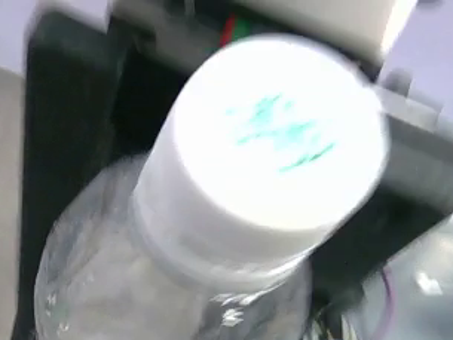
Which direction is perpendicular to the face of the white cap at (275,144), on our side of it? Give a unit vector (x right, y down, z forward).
x=0.34, y=-0.37, z=-0.87
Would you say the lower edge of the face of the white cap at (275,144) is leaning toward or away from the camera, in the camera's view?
toward the camera
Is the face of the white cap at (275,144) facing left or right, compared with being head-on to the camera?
right
